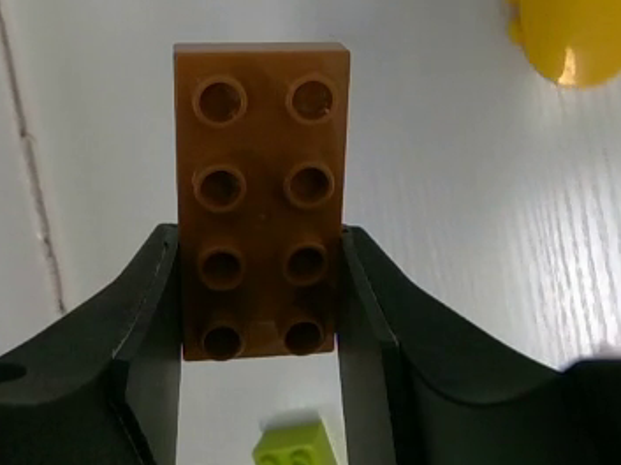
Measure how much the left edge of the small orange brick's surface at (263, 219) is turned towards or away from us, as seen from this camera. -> 4° towards
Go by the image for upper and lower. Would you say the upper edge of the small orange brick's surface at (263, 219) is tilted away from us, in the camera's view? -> no
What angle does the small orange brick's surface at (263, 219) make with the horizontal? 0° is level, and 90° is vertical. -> 23°
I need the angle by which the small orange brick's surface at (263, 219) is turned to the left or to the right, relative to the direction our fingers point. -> 5° right
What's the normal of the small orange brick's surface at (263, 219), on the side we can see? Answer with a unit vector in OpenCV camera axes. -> x=0.13, y=0.37, z=-0.92
